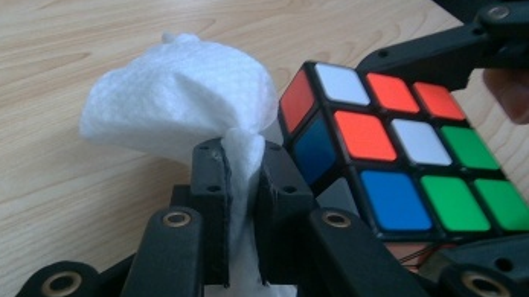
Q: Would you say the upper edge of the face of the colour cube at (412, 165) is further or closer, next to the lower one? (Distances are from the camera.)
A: Further
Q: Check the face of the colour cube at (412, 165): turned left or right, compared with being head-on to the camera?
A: Right
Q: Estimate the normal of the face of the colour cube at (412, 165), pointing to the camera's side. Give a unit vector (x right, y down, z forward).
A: x=0.41, y=-0.57, z=-0.71
